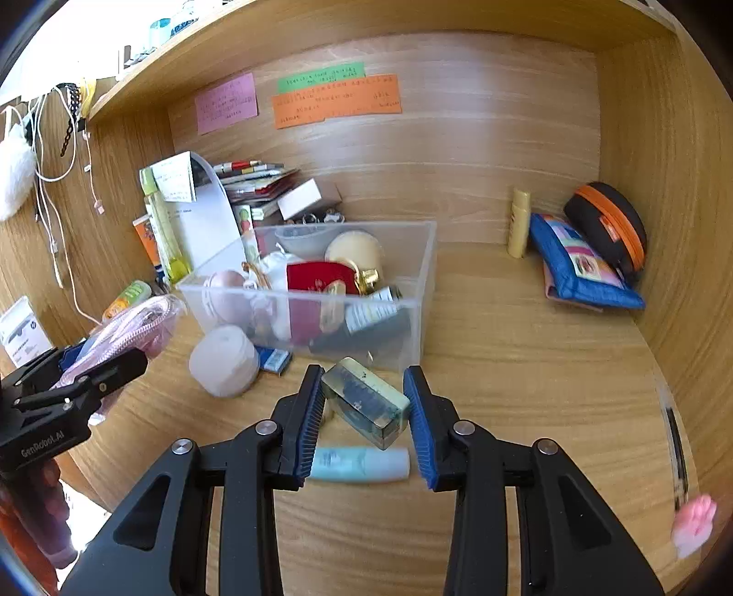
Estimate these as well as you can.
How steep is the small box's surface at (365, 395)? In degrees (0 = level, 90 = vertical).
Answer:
11°.
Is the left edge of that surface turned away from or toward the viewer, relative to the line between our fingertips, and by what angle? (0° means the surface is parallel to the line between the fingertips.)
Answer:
9° away from the viewer.
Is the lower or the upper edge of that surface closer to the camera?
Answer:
The lower edge.
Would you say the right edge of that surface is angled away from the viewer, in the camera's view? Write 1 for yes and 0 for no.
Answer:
0
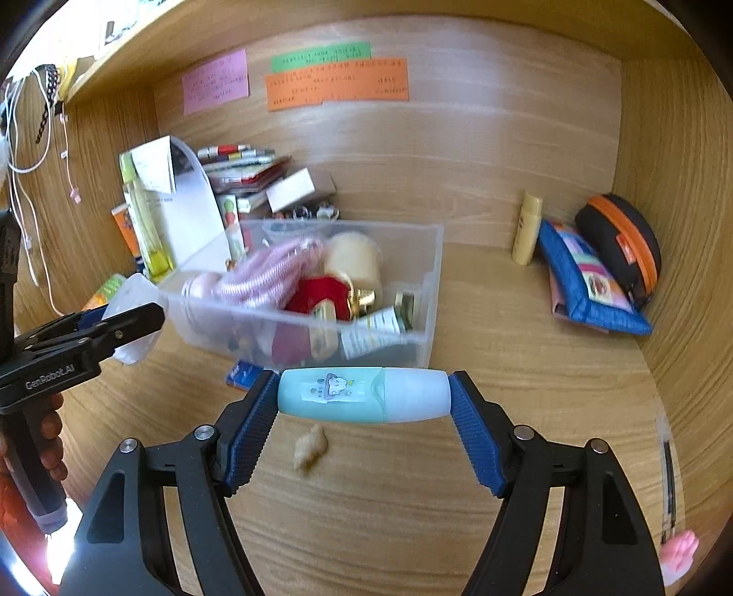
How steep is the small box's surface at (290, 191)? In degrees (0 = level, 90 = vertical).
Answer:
74°.
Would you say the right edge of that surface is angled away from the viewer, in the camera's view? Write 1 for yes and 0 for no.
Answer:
0
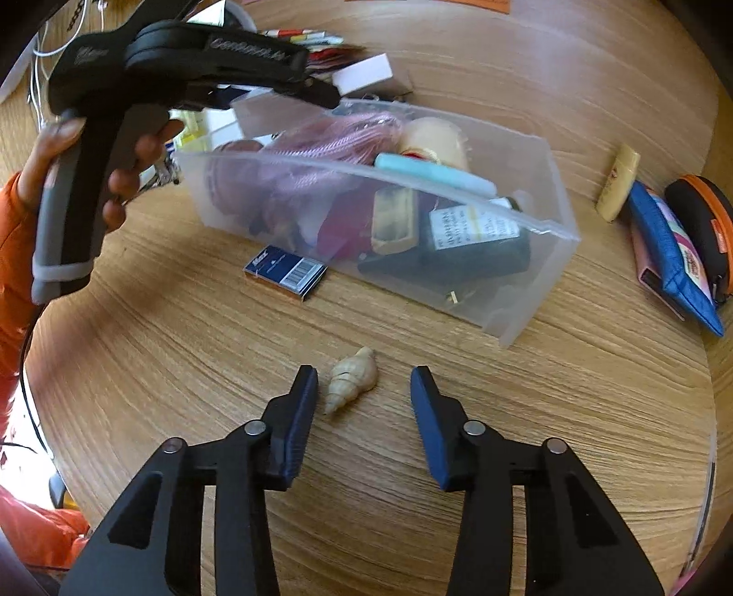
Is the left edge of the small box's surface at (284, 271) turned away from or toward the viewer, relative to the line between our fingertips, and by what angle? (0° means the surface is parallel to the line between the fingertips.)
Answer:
0°.
